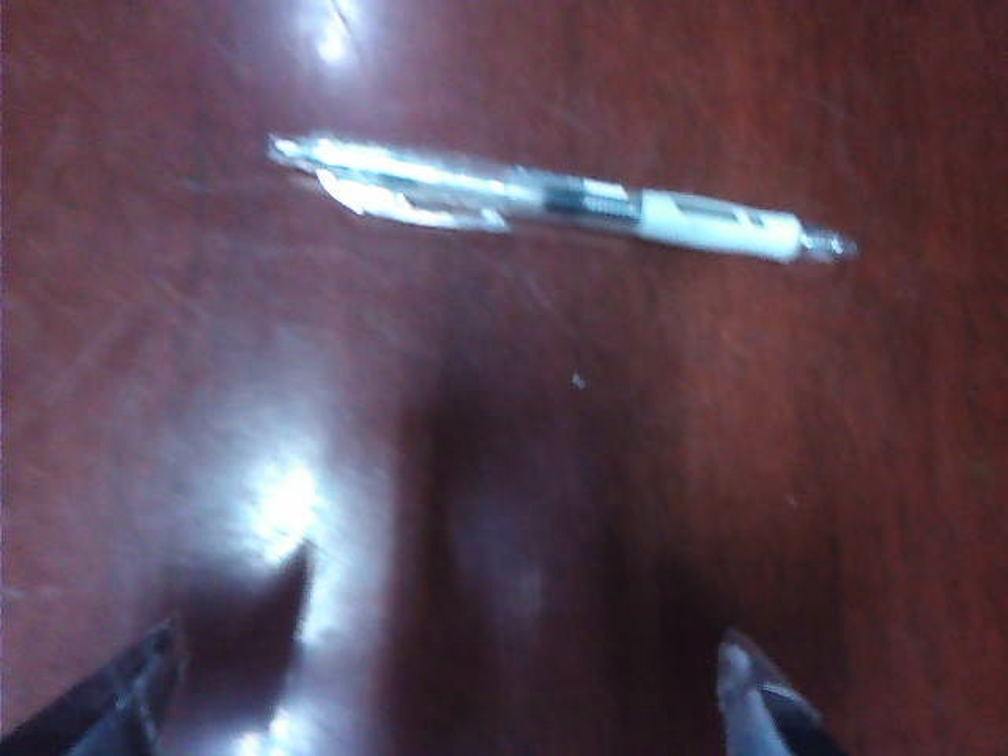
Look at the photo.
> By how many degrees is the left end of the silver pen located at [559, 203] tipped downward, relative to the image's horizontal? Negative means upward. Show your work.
Ends: left [267, 162]; right [858, 243]
Result: -8
